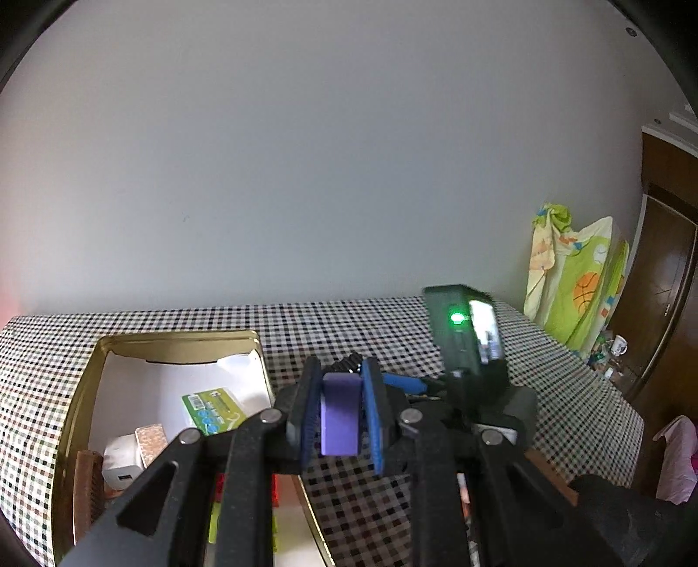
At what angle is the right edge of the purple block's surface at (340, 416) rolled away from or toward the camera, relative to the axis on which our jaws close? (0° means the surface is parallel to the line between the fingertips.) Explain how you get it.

Normal (right, down, forward): (0.05, -0.19, -0.98)
Line between the fingertips: (1.00, 0.01, 0.04)
Result: Away from the camera by 1°.

